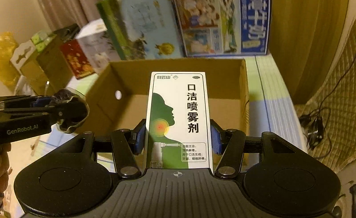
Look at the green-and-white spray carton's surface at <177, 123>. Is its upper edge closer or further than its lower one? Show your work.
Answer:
Normal (right, down, forward): [-0.02, -0.47, -0.88]
Result: Further.
